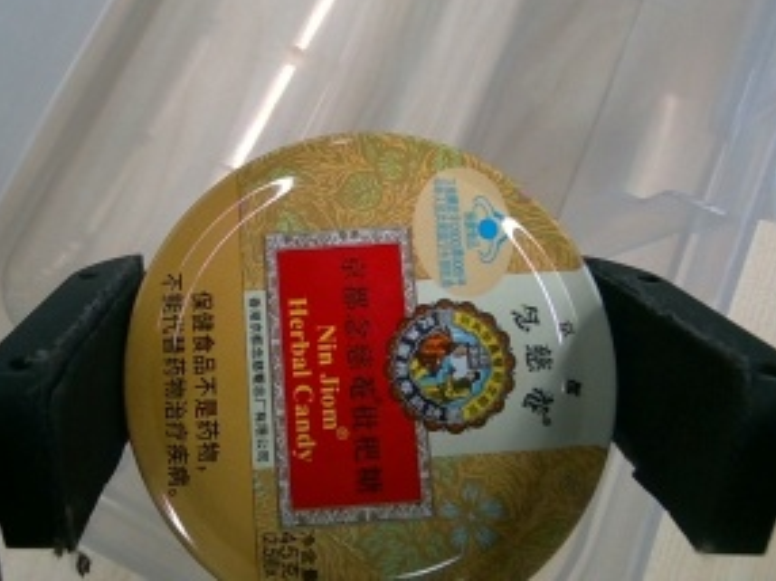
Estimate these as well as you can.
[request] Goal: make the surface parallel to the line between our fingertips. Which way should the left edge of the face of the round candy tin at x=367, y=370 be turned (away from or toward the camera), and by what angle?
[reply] turn it 1 degree toward the camera
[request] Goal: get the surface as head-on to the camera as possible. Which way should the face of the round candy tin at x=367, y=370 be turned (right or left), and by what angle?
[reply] turn it 5 degrees left
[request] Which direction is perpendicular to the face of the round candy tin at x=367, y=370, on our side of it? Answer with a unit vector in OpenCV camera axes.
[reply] x=0.12, y=-0.05, z=-0.99
